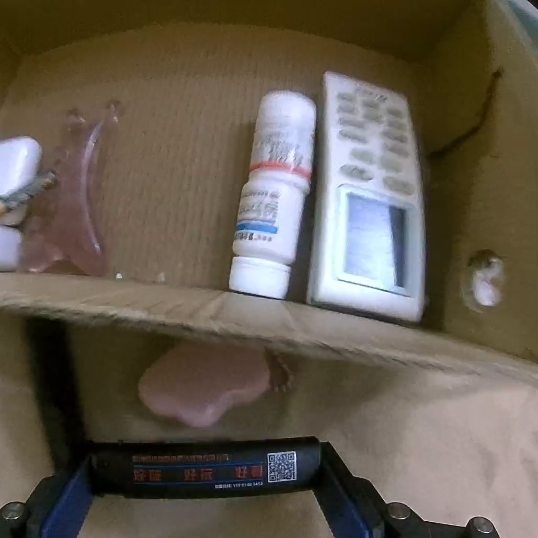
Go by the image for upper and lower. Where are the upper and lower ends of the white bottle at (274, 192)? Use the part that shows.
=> (289, 91) and (256, 294)
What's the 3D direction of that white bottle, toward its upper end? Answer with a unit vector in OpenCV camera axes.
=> [0.19, -0.98, 0.10]
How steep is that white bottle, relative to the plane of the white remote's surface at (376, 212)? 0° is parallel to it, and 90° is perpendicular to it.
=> 7 degrees
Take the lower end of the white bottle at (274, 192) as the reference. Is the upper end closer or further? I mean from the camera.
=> Further
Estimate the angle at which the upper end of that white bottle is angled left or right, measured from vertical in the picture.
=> Right by 9 degrees
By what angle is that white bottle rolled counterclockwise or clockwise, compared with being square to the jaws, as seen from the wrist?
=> Clockwise by 10 degrees
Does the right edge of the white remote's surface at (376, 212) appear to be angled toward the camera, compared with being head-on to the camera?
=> Nope
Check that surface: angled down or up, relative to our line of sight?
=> Up
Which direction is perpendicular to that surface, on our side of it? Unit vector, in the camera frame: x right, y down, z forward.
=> [0.10, -0.21, -0.97]
